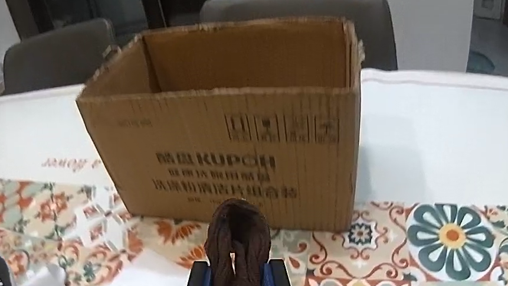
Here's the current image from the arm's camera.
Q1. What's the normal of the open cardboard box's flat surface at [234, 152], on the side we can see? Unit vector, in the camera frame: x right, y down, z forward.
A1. x=-0.20, y=0.63, z=-0.75

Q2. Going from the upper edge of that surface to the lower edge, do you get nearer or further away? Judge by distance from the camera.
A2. Further away.

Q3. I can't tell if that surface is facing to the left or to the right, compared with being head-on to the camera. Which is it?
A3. To the left.

